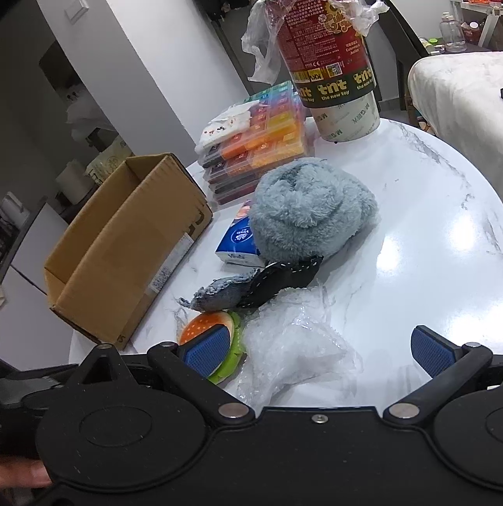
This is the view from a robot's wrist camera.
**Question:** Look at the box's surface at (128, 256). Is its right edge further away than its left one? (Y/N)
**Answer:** Y

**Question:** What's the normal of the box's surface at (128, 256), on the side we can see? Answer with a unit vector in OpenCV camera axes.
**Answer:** (0.64, 0.14, -0.76)

